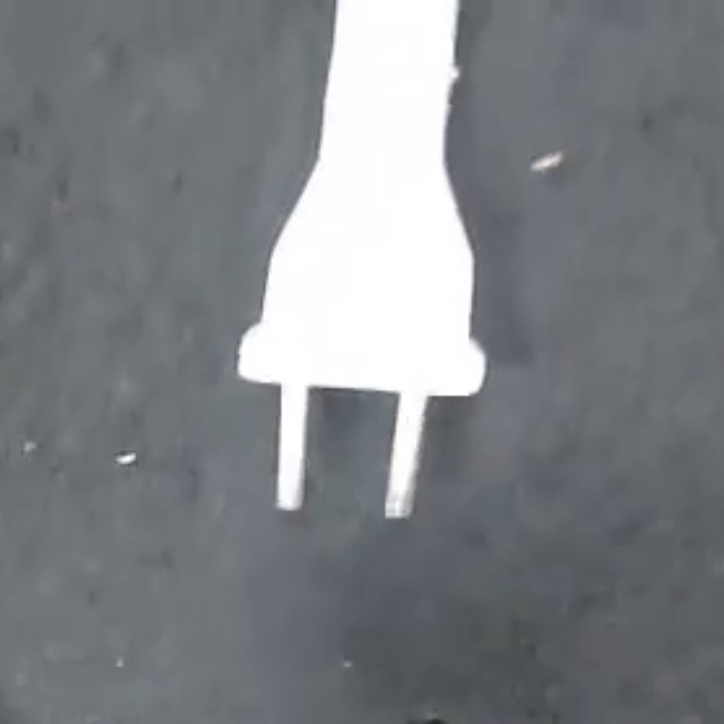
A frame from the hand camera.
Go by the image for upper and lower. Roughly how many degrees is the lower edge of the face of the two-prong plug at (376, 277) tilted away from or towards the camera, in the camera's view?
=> 1° away
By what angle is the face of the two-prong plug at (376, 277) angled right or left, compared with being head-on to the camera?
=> 9° right
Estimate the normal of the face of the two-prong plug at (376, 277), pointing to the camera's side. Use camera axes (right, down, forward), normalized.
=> [0.14, 0.09, -0.99]
